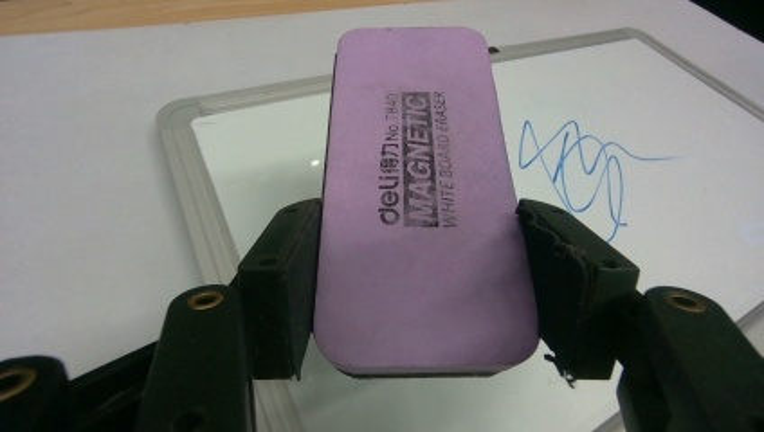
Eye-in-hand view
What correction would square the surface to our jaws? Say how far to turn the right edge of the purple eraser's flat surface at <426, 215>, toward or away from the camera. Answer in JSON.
{"turn": "toward", "degrees": 1}
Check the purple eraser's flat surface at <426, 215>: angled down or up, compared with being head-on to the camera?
Up.
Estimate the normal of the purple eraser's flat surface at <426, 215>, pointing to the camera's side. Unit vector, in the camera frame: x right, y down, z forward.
(0.02, -0.43, -0.90)
